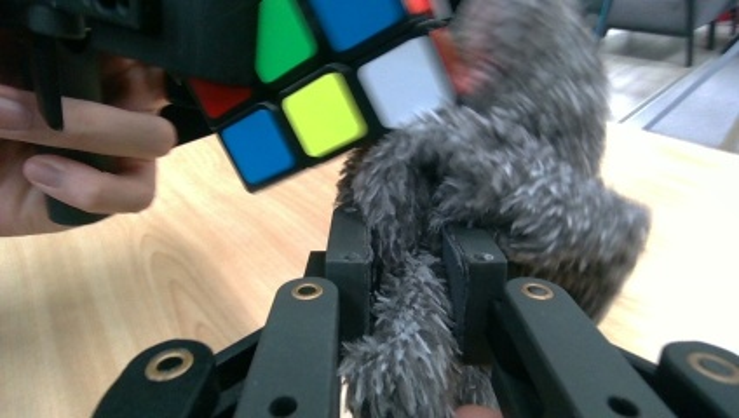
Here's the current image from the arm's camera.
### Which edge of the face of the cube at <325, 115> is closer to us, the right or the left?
right

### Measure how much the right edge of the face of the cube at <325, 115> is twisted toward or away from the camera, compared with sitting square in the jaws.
toward by 8 degrees

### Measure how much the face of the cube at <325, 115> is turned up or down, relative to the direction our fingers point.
down by 4 degrees

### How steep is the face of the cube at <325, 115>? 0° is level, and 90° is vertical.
75 degrees

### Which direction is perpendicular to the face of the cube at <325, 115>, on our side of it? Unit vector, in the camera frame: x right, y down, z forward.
[-0.14, 0.37, -0.92]

